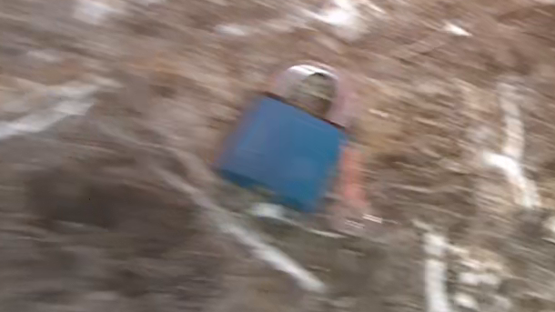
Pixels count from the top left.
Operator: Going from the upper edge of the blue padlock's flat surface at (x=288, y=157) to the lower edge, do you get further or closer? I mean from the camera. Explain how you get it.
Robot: Normal (right, down, forward): x=-0.01, y=-0.41, z=-0.91
Result: closer
